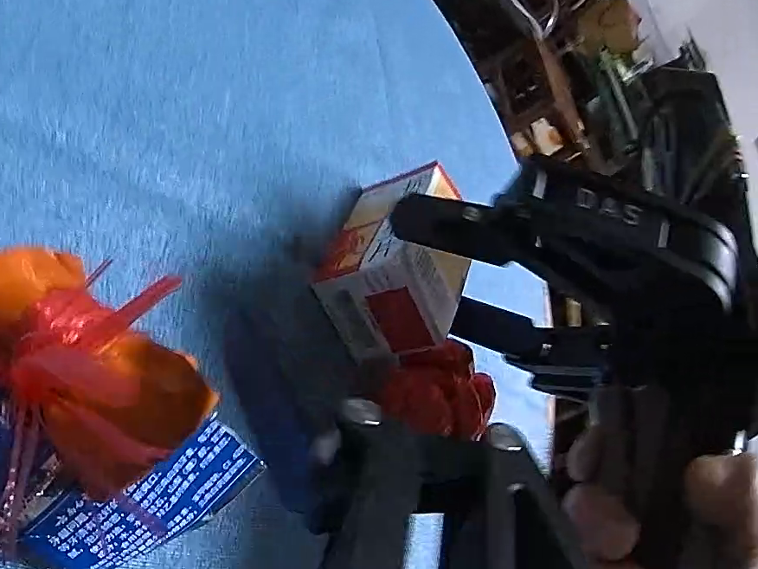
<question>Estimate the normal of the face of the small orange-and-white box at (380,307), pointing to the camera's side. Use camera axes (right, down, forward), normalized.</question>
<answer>(-0.11, 0.59, -0.80)</answer>
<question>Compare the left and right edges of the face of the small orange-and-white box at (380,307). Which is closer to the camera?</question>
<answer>right</answer>
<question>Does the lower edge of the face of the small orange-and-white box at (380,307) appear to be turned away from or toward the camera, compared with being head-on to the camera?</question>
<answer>away</answer>
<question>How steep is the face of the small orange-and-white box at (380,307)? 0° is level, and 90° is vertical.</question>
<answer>78°</answer>
